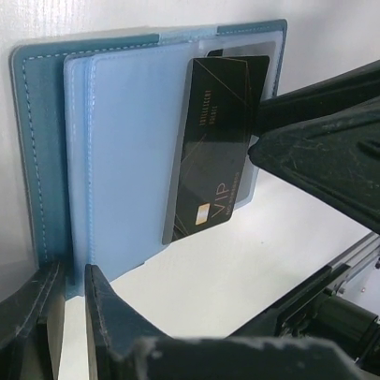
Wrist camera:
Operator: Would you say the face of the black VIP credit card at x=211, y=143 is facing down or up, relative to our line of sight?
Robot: Down.
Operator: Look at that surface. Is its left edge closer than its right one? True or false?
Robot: True.
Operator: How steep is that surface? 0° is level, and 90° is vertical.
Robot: 4°.
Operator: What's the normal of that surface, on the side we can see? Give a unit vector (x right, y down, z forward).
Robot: [0.74, 0.34, -0.58]
